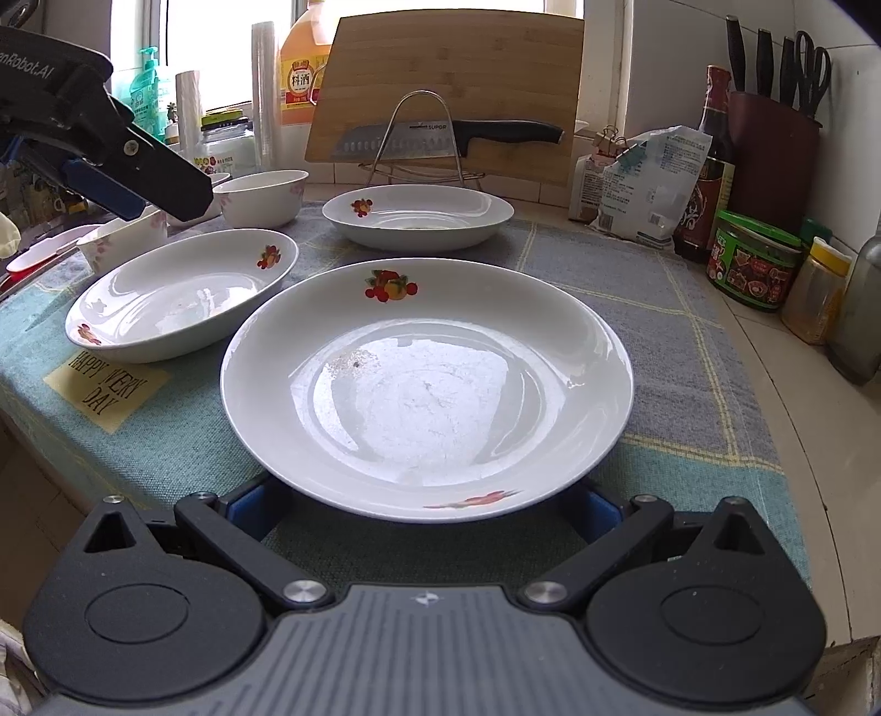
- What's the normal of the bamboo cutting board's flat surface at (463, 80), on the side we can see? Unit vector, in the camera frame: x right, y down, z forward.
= [-0.26, 0.18, -0.95]
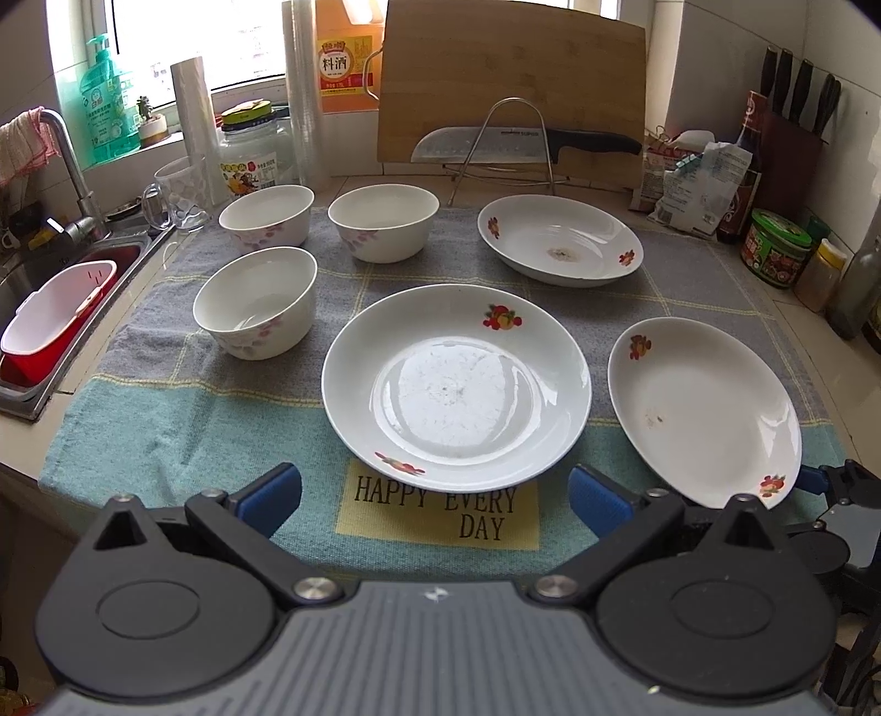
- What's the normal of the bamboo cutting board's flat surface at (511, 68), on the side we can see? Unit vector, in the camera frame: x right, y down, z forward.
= [-0.05, 0.41, -0.91]
